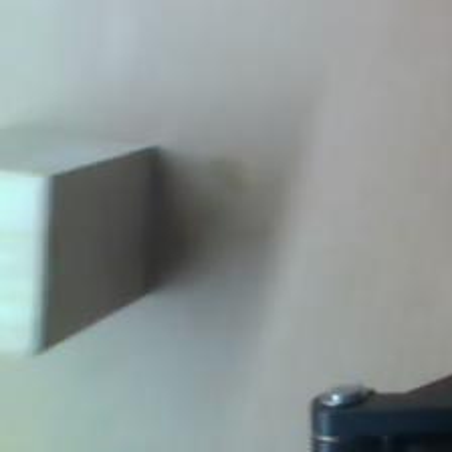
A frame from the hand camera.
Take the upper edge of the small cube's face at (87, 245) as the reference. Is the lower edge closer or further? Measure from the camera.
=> Further
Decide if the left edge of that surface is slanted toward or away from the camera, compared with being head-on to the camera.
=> Toward the camera
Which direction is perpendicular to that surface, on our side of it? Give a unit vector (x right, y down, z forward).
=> (0.91, 0.12, -0.40)
